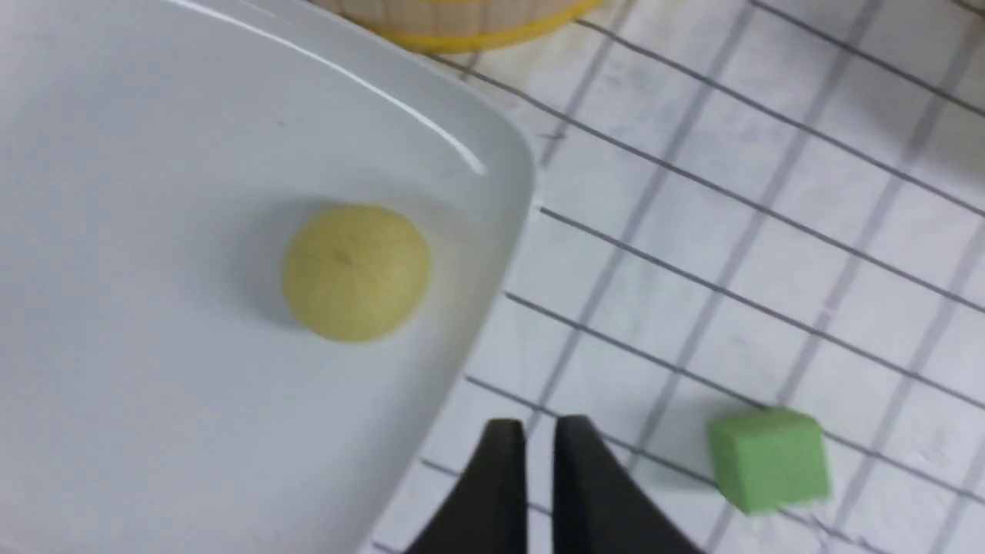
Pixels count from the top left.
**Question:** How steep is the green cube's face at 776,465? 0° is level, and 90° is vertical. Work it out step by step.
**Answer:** Normal (right, down, forward): [0.00, 0.01, -1.00]
Up: [0.04, -0.04, -1.00]
Result: 4 degrees

